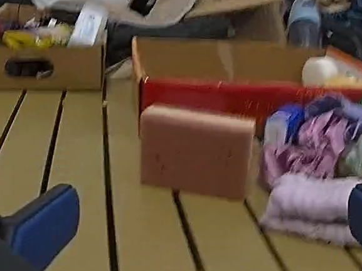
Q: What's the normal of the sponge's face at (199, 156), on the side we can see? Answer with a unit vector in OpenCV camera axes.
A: (-0.27, 0.38, -0.88)
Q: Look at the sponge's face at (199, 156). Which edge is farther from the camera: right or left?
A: The left edge.
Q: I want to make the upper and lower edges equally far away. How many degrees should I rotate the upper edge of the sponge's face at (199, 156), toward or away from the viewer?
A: Turn it 25 degrees away from the viewer.
